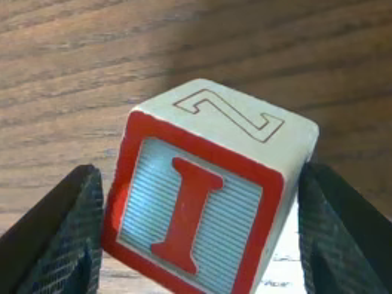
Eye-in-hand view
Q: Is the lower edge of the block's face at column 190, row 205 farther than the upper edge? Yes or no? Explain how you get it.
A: Normal (right, down, forward): (-0.32, 0.25, -0.91)
Result: Yes
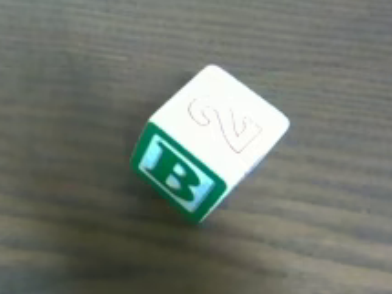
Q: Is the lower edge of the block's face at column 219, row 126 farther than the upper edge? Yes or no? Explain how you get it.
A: Normal (right, down, forward): (0.30, -0.44, -0.85)
Result: No
